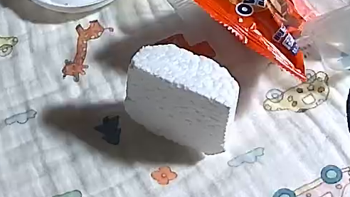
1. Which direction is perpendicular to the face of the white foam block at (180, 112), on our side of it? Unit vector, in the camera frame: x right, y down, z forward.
x=-0.44, y=0.74, z=-0.52
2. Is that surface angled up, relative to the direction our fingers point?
no
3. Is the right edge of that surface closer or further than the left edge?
closer
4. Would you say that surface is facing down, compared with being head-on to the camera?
yes
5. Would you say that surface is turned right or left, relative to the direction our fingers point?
left
